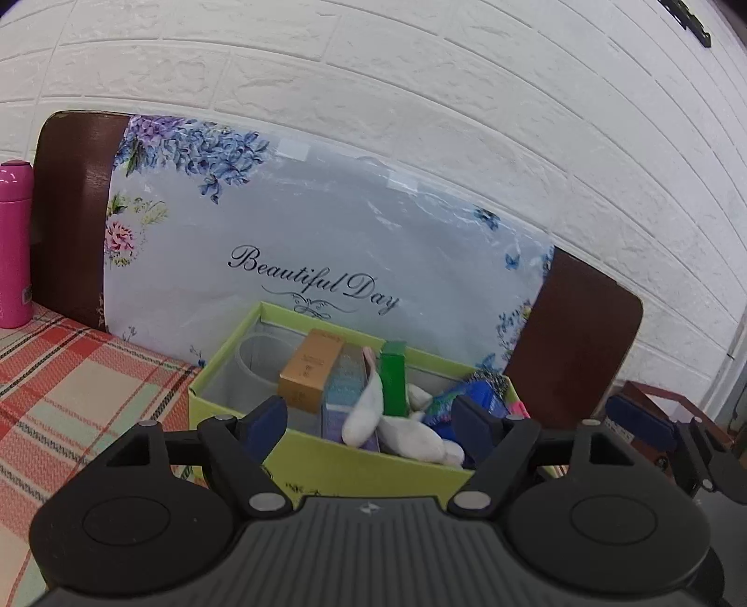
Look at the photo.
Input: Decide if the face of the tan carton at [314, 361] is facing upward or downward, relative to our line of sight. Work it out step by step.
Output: Normal (right, down, forward): x=0.24, y=-0.90, z=-0.36
Result: up
